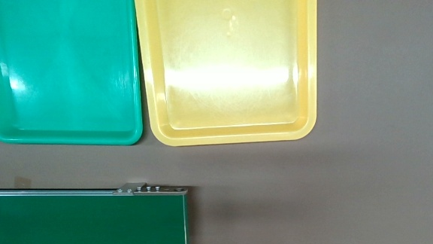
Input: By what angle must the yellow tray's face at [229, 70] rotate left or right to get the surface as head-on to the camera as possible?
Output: Turn it right by 3 degrees
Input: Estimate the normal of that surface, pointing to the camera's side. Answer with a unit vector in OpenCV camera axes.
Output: [-0.09, 0.05, -0.99]
